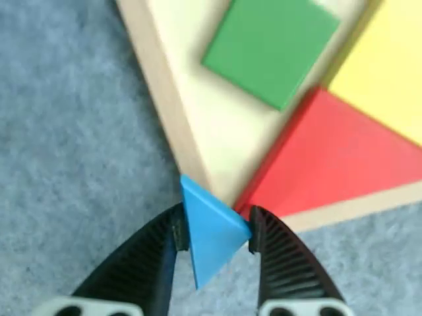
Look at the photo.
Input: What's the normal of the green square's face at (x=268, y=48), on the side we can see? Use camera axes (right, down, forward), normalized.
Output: (-0.01, 0.39, -0.92)
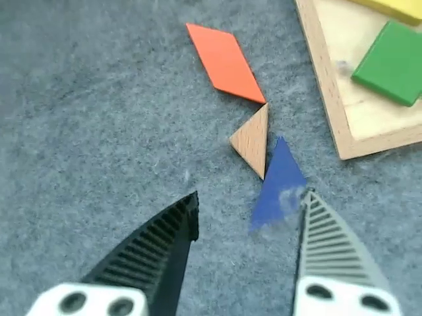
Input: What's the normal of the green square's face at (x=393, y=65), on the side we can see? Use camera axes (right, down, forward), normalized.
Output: (-0.25, 0.03, -0.97)
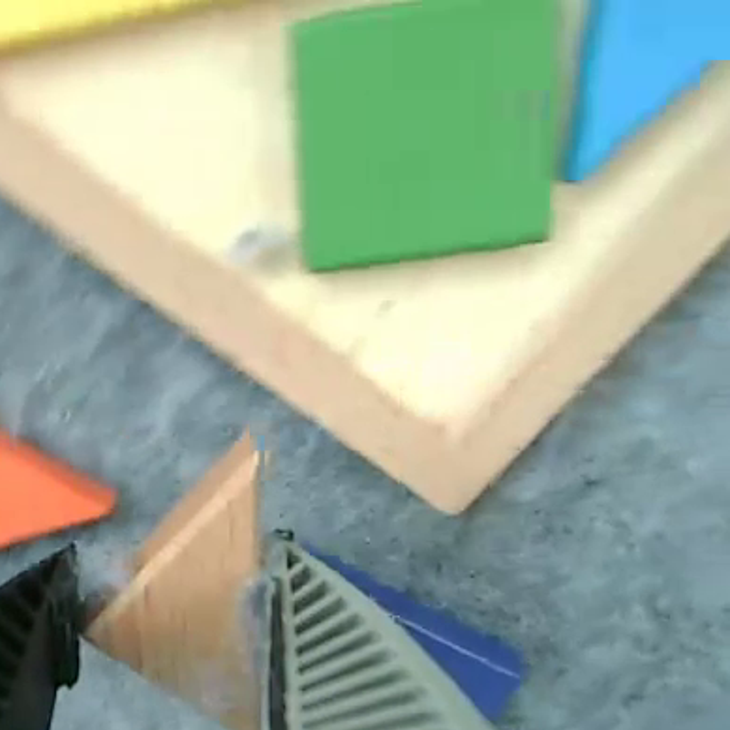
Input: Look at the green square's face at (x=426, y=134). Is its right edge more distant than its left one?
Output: Yes
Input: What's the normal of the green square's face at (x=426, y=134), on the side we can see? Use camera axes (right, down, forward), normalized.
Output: (0.13, 0.24, -0.96)
